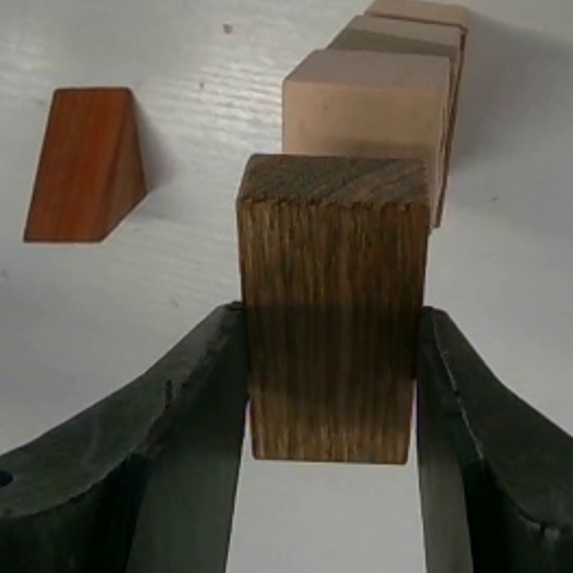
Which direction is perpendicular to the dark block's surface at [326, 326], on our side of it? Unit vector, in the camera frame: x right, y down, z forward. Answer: x=-0.09, y=0.54, z=-0.84
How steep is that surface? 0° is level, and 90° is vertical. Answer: 8 degrees
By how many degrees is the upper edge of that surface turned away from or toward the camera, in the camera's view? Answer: toward by 35 degrees
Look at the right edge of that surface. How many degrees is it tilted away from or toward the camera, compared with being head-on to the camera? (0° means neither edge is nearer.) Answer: toward by 4 degrees
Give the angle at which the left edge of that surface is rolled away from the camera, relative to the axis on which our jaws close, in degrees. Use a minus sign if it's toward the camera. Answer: 0
